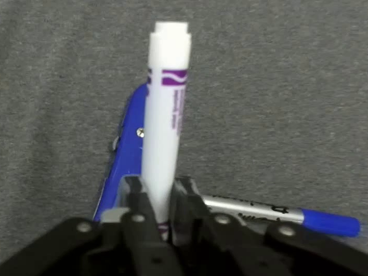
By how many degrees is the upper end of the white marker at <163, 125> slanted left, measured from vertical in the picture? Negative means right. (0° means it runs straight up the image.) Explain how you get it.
Ends: upper <174, 22>; lower <153, 222>
Result: -6
